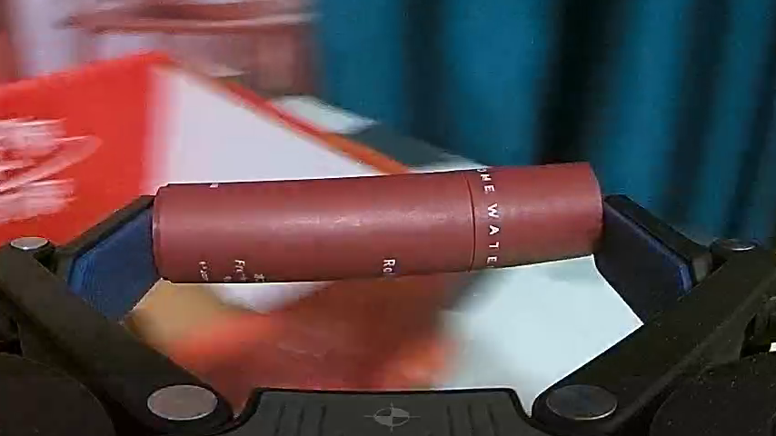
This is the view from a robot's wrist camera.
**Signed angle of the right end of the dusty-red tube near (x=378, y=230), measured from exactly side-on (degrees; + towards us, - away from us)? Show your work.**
Ends: right (x=603, y=208); left (x=151, y=238)
Axis, left to right (right, down, forward): x=0.99, y=-0.07, z=0.08
Result: -4

